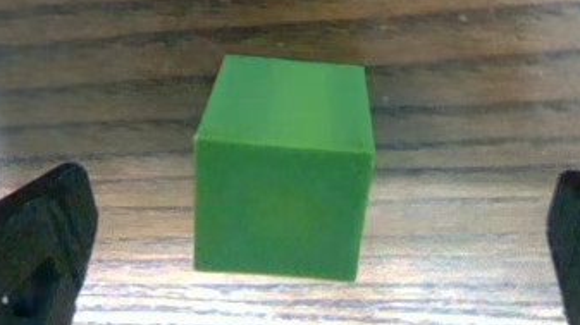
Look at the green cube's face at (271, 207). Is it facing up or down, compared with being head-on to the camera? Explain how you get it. Normal (right, down, forward): [-0.06, 0.56, -0.83]
Result: down
